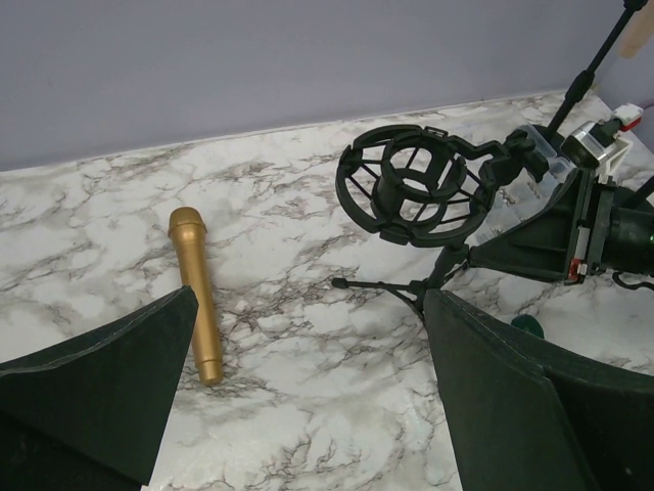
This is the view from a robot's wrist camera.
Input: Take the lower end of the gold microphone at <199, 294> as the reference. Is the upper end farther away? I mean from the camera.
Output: yes
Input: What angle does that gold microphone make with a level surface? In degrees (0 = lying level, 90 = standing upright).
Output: 4 deg
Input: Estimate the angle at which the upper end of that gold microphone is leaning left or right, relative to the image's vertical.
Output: left by 10 deg
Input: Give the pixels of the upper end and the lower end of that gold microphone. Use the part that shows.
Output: <184, 207> and <215, 383>
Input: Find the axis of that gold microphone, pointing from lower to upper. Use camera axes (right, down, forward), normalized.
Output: x=-0.29, y=-0.85, z=0.44
